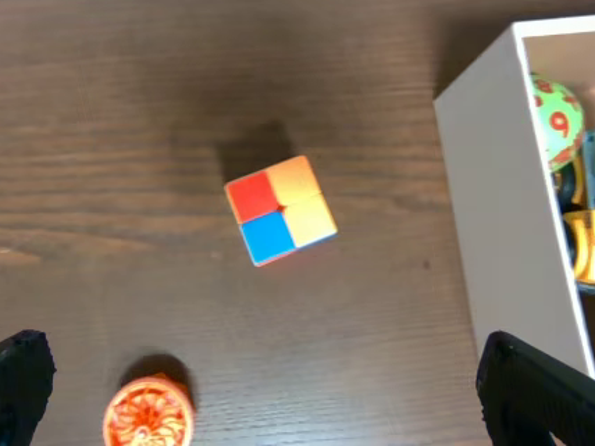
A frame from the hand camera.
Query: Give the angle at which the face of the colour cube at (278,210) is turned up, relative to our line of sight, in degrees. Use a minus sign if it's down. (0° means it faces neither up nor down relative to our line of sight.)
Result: 8
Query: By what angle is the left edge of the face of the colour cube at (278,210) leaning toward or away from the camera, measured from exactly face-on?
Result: 4 degrees toward
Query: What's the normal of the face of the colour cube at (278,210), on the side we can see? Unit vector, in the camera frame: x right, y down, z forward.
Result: (0.11, -0.11, -0.99)
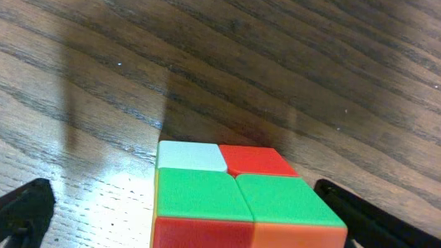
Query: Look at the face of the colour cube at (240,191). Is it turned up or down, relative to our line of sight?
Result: up
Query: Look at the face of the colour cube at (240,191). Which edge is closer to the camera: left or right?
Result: left
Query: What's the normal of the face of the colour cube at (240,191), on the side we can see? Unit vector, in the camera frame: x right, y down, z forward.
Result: (0.13, -0.95, -0.29)
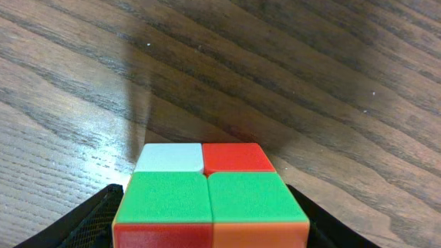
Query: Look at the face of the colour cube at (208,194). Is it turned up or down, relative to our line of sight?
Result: up
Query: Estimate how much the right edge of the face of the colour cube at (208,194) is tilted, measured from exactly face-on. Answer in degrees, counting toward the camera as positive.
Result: -5
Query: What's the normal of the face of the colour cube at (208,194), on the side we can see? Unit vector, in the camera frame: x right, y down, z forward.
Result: (0.06, -0.93, -0.37)
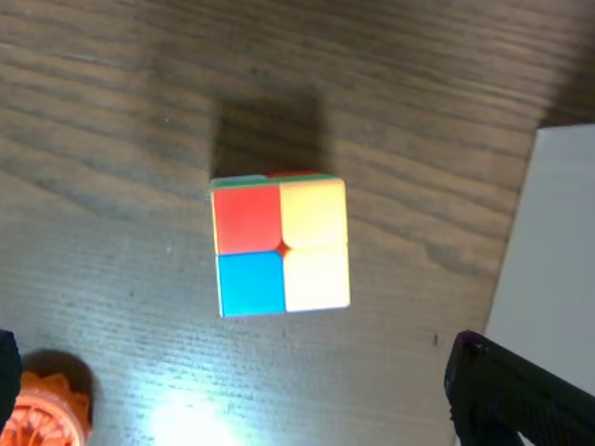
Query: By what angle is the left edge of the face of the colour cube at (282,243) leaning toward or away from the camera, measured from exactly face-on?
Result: 10 degrees toward
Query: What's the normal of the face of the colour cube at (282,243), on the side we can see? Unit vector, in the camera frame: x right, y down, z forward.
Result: (0.21, 0.17, -0.96)
